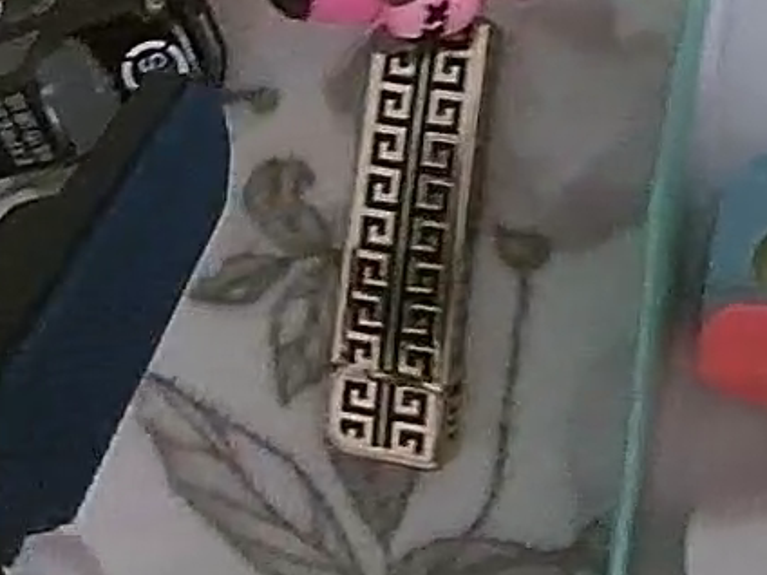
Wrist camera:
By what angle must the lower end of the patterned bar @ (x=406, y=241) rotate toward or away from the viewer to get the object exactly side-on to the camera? Turn it 5 deg toward the viewer
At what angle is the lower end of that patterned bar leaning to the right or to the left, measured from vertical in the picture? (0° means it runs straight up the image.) 7 deg to the left
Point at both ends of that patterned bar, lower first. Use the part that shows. (x=382, y=468) and (x=436, y=12)
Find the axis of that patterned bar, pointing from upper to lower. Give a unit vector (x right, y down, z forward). (-0.13, 0.98, 0.14)
